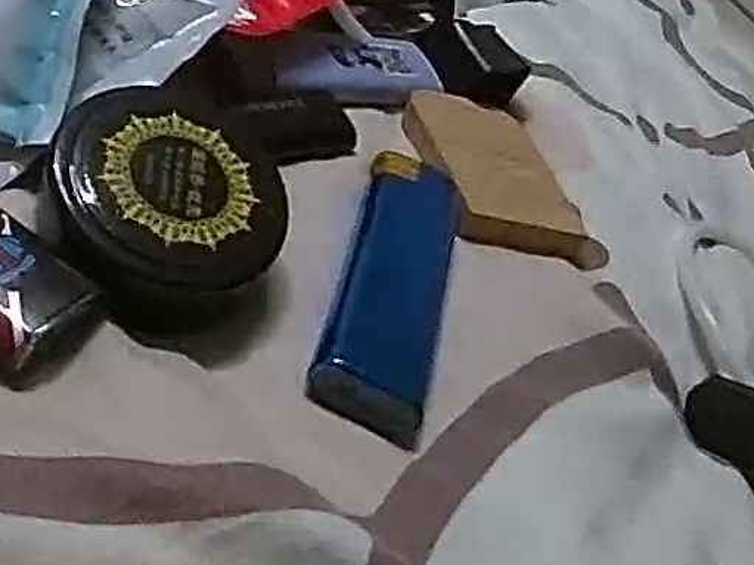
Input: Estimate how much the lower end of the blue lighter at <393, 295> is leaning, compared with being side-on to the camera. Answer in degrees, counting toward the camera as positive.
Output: 53
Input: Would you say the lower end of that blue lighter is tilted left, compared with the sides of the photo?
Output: Yes.
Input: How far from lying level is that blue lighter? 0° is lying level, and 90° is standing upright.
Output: 4°.
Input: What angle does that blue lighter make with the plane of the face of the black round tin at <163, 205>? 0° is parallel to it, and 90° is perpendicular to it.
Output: 12°.
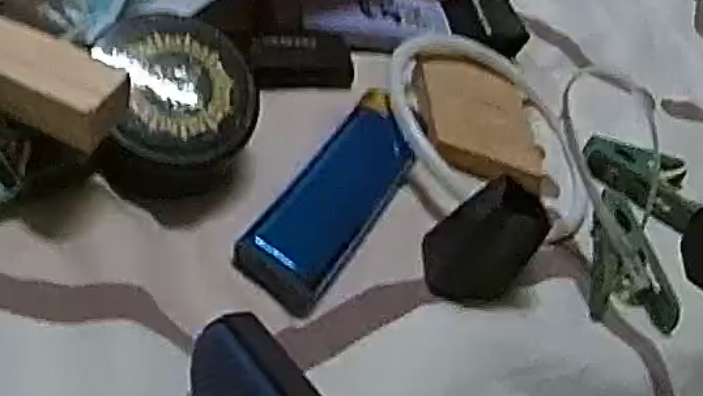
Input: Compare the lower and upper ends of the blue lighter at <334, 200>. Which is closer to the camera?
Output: Lower.
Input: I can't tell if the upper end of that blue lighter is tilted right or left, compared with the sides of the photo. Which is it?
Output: Right.
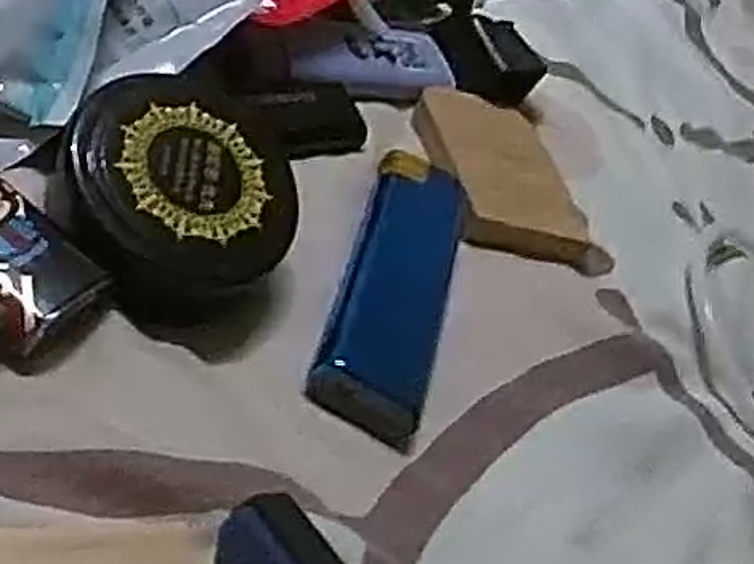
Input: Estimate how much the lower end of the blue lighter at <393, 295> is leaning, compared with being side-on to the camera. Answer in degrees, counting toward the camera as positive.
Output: 53
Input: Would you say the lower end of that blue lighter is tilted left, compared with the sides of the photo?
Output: Yes.
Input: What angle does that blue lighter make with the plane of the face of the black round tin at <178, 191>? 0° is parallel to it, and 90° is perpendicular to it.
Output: 12°.
